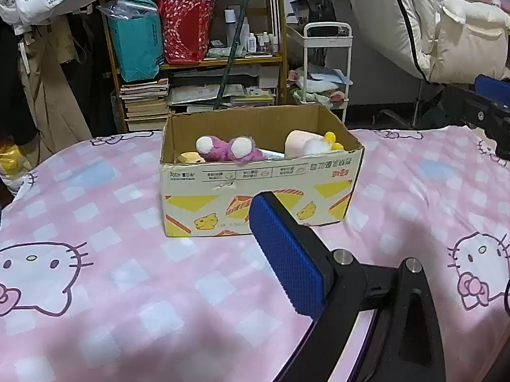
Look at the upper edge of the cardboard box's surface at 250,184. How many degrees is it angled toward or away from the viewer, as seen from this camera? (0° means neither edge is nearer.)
38° toward.

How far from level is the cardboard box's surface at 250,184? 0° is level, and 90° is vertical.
90°.

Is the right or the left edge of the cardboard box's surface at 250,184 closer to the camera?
Left.

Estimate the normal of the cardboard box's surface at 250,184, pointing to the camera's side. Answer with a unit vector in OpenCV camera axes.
x=0.20, y=0.63, z=-0.75

